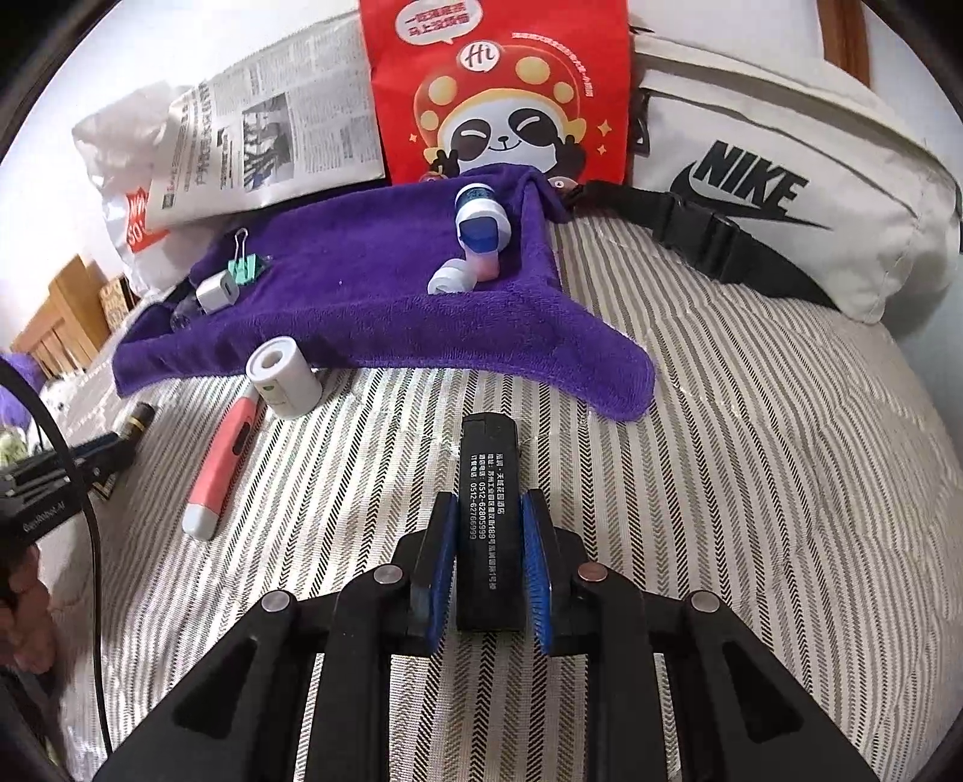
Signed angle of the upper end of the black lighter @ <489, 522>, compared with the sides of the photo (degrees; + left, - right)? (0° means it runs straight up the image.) 1
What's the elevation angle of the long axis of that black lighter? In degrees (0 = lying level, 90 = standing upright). 3 deg
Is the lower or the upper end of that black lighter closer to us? the lower end
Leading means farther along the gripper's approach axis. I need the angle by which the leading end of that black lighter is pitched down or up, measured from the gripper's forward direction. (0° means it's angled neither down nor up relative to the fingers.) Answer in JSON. {"direction": "up", "degrees": 38}
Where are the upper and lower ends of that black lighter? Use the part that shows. <488, 412> and <490, 631>
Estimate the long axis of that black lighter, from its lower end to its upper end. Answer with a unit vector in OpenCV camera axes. x=0.00, y=-0.76, z=0.64
